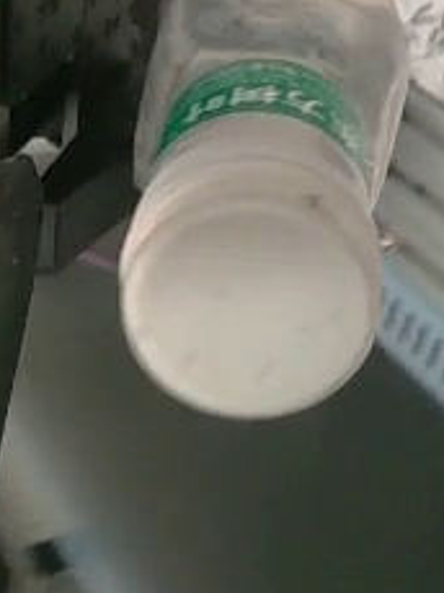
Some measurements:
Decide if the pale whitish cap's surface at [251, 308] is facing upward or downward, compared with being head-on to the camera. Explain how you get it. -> Normal (right, down, forward): [-0.07, 0.49, -0.87]
Result: Downward
